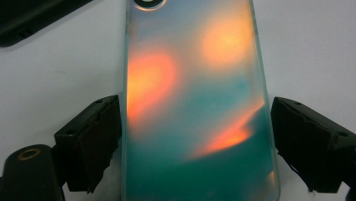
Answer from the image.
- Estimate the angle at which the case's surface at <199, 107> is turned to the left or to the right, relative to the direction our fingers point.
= 3 degrees to the right
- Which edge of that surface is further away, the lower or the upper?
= the upper edge
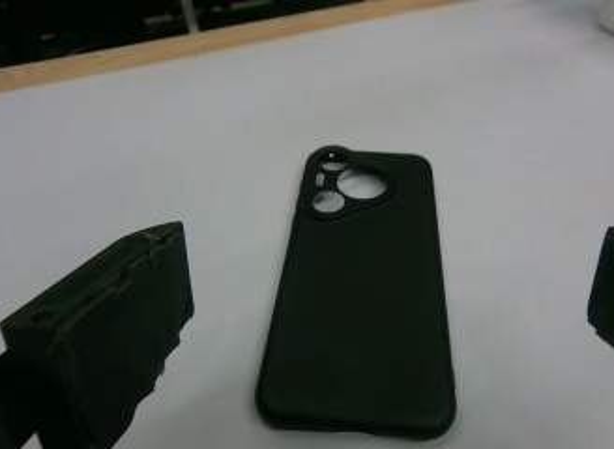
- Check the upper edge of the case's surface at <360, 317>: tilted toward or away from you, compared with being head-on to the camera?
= away from me
